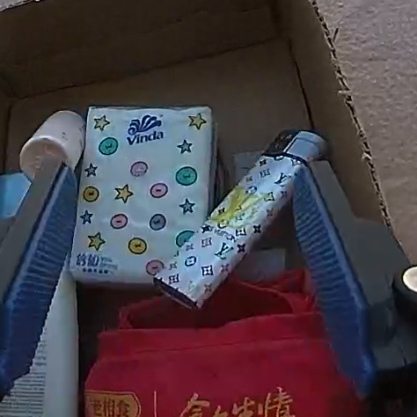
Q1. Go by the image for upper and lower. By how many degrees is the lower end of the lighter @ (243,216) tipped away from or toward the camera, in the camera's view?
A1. Toward by 28°.

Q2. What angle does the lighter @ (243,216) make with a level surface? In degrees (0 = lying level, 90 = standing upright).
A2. 18°.

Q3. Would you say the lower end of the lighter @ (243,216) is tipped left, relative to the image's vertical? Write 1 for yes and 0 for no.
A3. 1

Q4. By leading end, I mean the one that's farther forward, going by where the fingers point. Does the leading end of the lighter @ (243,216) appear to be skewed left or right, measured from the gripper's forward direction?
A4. Right.

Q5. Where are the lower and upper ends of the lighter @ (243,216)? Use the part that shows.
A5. (174,300) and (308,128)

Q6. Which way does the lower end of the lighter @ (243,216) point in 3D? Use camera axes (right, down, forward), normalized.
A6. (-0.57, 0.70, -0.43)

